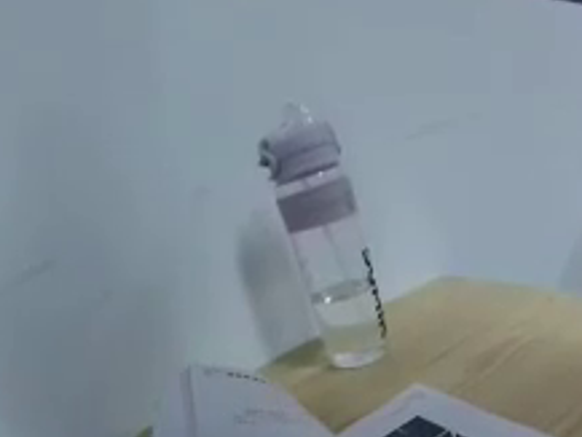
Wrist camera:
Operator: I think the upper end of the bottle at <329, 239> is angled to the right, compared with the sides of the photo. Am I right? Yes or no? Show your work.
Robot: Ends: upper <290, 106>; lower <357, 365>
Result: No
